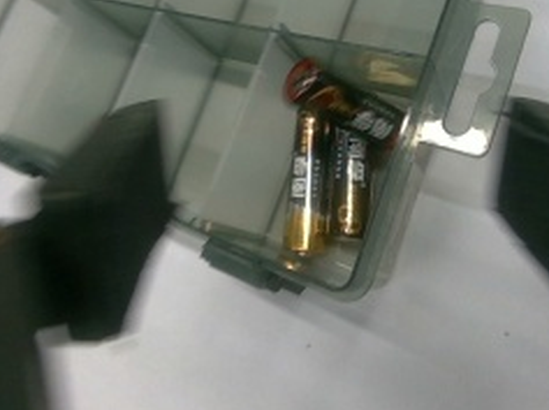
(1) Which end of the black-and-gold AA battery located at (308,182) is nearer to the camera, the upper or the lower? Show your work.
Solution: Ends: lower (302,255); upper (315,111)
Axis, upper to lower (right, down, forward): [-0.10, 0.97, -0.23]
Result: The lower end.
